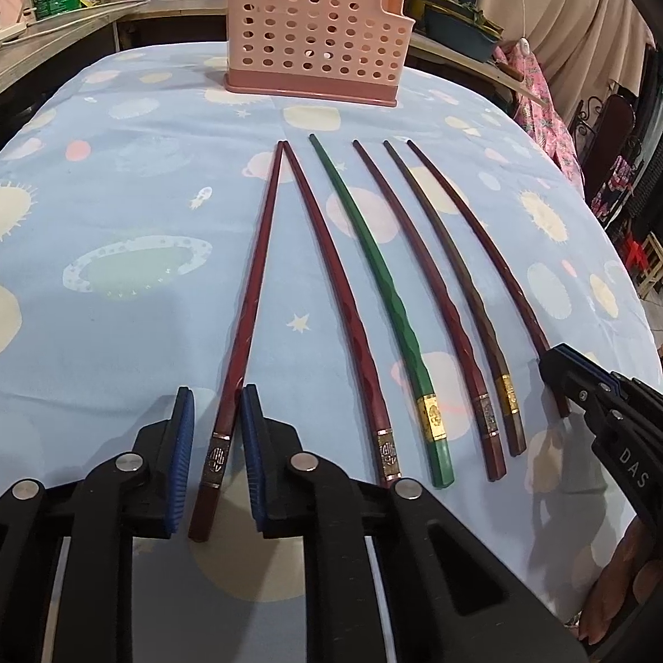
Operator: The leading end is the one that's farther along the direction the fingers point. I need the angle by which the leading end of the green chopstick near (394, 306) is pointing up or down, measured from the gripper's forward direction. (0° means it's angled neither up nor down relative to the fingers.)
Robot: 42 deg up
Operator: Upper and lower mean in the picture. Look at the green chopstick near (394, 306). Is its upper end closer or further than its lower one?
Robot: further
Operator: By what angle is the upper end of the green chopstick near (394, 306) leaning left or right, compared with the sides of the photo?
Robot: 21 deg left
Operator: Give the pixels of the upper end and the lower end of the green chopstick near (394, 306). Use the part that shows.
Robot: (311, 136) and (444, 488)
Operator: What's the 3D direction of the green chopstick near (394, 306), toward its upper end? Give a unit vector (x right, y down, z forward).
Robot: x=-0.24, y=-0.87, z=0.43
